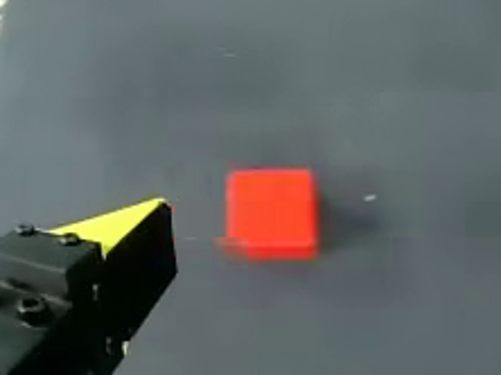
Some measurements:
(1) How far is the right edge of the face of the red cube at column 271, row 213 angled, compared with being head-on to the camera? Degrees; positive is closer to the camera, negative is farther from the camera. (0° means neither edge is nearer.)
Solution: 6
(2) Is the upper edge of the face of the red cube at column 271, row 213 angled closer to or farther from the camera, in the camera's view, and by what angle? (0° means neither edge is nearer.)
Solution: 14 degrees farther
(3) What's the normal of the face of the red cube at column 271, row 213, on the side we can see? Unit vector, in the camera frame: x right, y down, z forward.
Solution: (-0.14, -0.30, -0.94)
